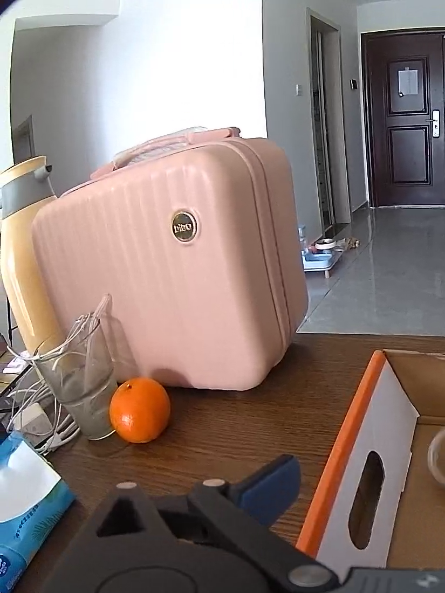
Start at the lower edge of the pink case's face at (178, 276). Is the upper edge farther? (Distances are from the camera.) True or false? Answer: False
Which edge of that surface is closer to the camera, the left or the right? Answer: The right edge
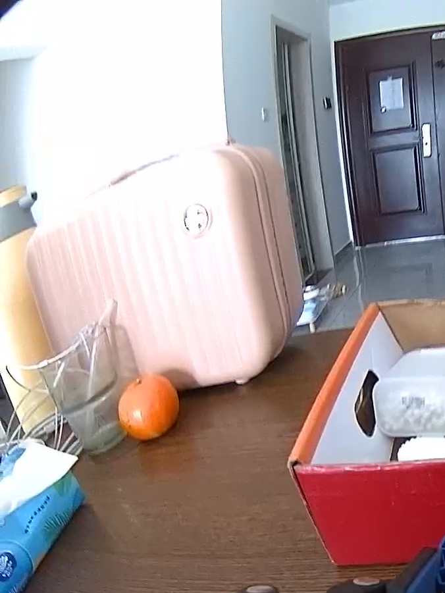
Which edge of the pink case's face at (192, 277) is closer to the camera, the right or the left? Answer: The right edge
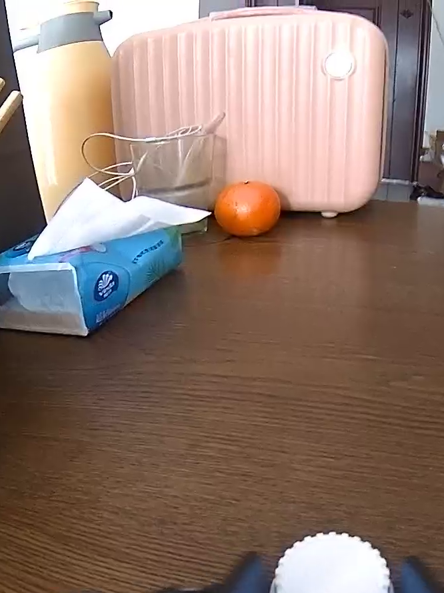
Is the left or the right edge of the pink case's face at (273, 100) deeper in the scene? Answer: The left edge
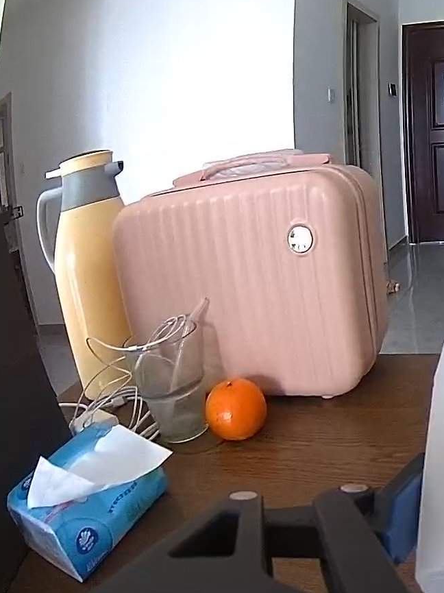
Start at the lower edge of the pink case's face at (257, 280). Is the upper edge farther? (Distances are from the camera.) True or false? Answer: False
